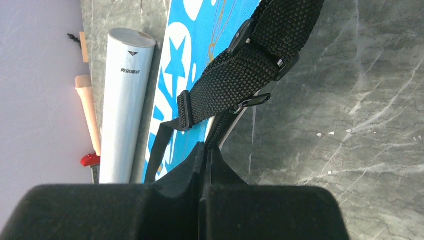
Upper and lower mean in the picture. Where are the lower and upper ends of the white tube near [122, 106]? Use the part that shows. [114, 183] and [132, 30]
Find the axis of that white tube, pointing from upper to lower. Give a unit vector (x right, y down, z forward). [-0.32, 0.76, 0.57]
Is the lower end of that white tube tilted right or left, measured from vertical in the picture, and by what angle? 7 degrees left
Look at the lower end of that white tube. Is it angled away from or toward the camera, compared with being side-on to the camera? away
